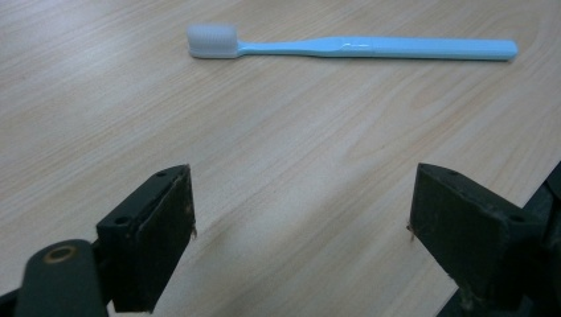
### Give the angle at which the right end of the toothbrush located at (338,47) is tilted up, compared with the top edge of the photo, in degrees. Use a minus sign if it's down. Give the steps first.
Ends: right (517,50); left (188,46)
Result: -1

